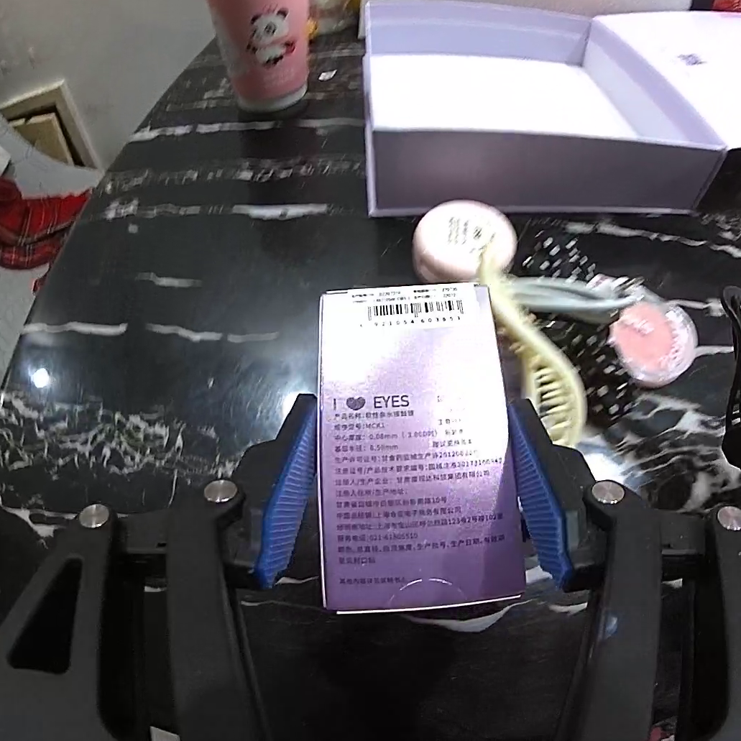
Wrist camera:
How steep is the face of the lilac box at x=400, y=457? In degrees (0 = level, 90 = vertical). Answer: 7 degrees
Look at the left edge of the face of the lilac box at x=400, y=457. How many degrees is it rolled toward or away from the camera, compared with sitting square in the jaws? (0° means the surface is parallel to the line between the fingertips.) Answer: 2 degrees toward
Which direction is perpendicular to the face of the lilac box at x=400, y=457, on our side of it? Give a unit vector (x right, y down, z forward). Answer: [-0.03, -0.32, -0.95]
